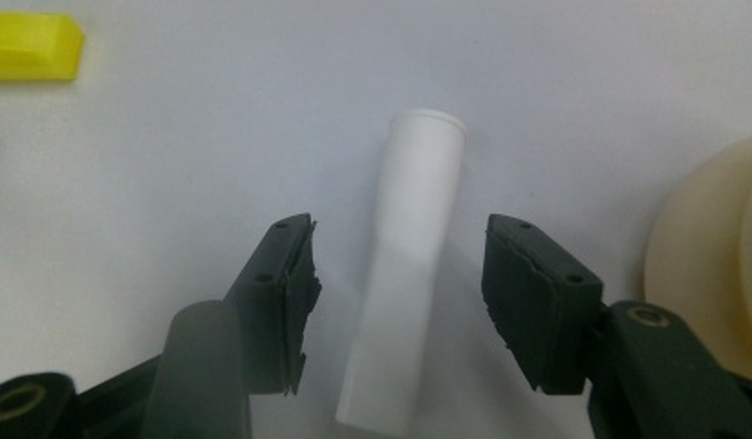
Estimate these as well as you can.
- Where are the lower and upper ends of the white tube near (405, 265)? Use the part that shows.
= (372, 431) and (435, 111)
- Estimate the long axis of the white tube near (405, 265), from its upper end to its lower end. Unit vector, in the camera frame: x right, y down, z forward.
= (-0.21, 0.95, -0.22)
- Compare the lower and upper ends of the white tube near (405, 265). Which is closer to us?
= Lower.
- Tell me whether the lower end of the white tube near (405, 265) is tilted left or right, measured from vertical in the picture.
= Left.
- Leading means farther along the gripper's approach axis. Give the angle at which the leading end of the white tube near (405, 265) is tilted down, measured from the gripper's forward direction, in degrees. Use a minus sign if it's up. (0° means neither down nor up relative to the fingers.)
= -59
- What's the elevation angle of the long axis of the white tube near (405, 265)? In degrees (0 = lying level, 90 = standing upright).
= 1 deg.
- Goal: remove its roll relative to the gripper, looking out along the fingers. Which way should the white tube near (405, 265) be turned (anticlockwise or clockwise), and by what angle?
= Turn it 14 deg anticlockwise.
